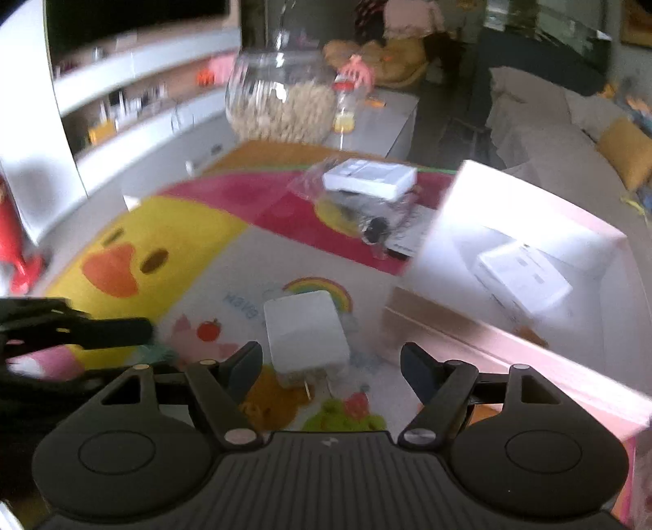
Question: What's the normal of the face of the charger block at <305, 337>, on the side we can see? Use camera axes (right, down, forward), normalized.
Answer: x=-0.04, y=-0.69, z=-0.72

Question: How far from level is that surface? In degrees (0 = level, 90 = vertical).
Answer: 4 degrees

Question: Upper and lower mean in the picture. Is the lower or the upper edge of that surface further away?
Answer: Upper

